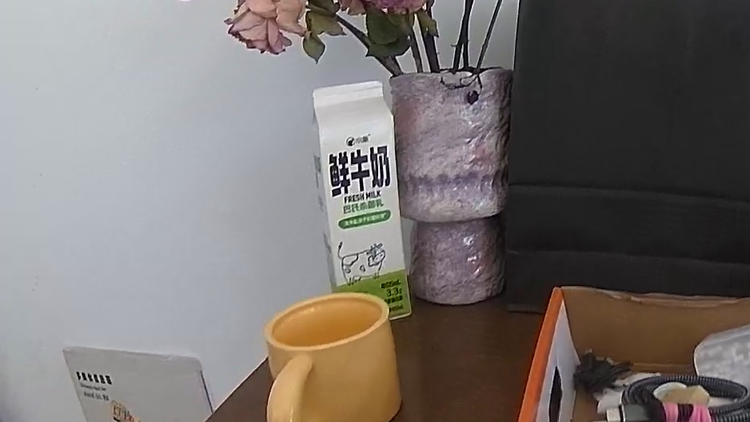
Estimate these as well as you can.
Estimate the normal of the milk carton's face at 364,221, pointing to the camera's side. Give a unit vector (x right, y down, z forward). (0.21, 0.18, -0.96)
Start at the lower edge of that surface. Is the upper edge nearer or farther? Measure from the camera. Nearer.
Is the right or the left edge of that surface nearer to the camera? Left.
